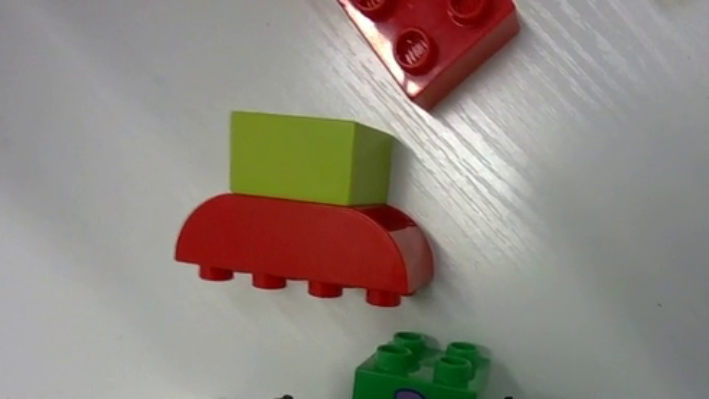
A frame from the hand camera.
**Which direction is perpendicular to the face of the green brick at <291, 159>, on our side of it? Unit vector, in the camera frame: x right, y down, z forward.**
[-0.33, 0.01, -0.94]

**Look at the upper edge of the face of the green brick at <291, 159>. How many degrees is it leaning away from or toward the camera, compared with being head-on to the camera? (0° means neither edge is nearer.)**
Away from the camera by 3 degrees

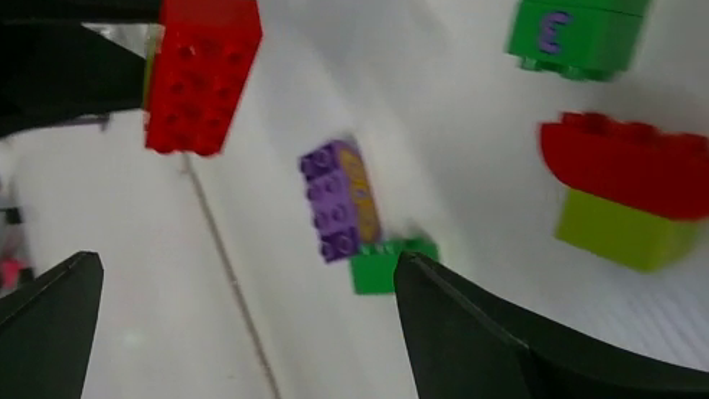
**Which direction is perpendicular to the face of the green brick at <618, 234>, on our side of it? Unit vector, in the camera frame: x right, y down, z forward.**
[-0.70, 0.09, -0.71]

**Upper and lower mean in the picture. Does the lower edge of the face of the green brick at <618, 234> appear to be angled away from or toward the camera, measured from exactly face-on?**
Away from the camera

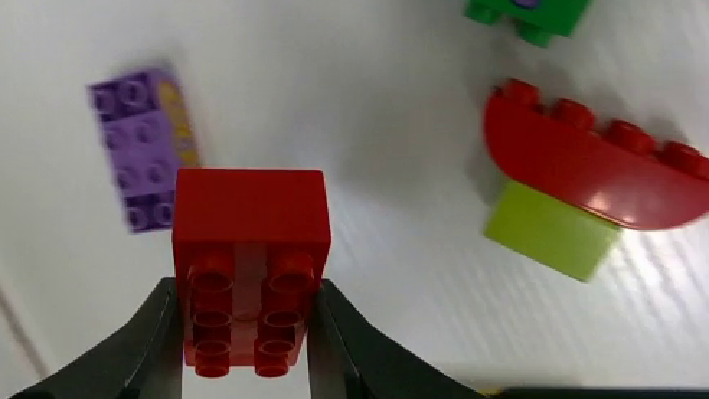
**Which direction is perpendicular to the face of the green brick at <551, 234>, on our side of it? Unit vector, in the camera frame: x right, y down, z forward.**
[-0.25, 0.27, -0.93]

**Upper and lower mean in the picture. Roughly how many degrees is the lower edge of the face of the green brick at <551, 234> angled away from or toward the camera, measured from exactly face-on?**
Away from the camera by 19 degrees

